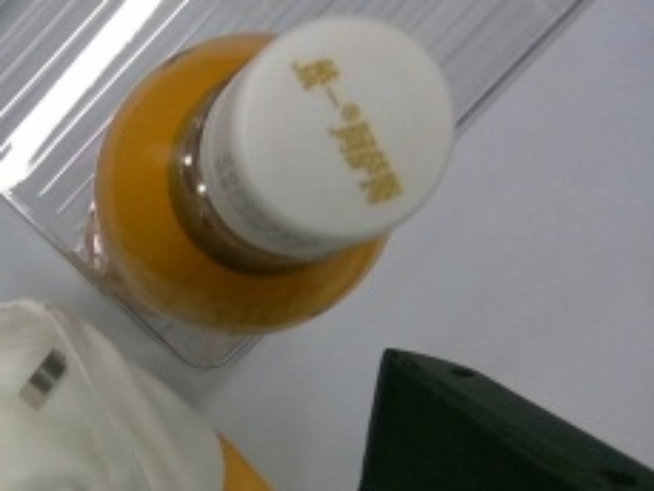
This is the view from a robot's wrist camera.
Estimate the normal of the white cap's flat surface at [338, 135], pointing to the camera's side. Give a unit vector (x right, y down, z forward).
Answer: (0.38, -0.06, -0.92)
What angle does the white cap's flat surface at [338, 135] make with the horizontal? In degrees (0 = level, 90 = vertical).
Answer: 0°
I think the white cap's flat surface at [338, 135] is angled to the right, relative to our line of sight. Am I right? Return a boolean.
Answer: true
